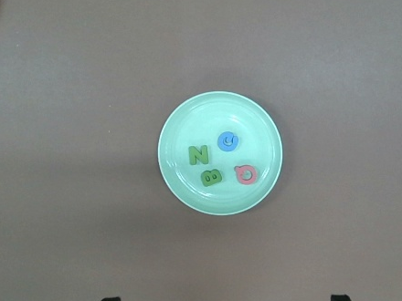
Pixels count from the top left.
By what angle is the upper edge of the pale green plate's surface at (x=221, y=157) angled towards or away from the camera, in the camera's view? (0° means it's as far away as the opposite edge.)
towards by 6 deg
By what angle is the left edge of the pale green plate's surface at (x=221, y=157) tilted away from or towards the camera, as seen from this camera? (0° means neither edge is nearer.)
away by 7 deg
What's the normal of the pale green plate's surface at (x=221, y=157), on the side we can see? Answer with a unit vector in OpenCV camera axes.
[-0.17, 0.09, -0.98]
